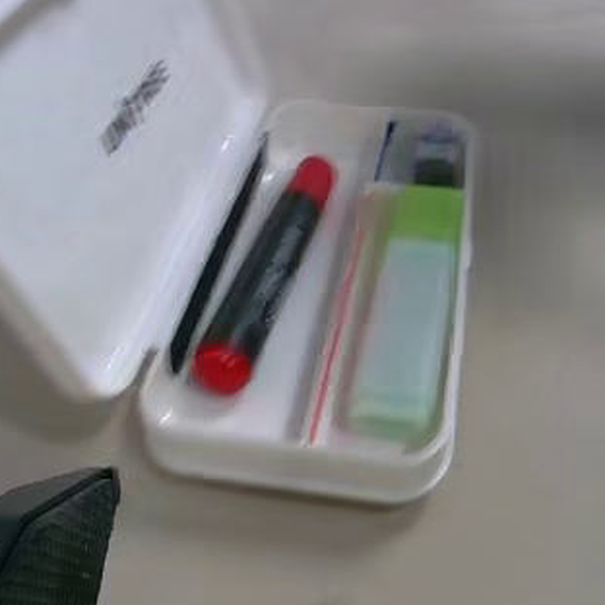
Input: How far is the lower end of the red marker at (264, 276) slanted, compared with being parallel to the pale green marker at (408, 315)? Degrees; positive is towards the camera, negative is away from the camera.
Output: 1
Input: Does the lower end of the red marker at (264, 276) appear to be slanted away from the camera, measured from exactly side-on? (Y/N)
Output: N
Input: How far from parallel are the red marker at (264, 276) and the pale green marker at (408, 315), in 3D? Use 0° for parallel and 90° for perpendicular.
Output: 4°
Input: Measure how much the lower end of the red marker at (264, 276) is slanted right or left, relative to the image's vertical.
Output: Left by 26°
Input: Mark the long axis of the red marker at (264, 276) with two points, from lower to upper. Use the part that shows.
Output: (208, 389) and (322, 158)
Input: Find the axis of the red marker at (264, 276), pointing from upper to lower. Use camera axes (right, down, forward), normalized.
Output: x=-0.26, y=0.61, z=-0.75
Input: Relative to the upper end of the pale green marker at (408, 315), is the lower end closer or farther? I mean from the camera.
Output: Closer
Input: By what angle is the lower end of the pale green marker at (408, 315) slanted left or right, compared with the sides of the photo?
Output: Left by 10°
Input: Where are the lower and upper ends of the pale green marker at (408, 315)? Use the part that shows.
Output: (386, 439) and (431, 185)
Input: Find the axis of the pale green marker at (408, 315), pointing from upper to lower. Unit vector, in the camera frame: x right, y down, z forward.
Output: x=-0.20, y=0.65, z=-0.73
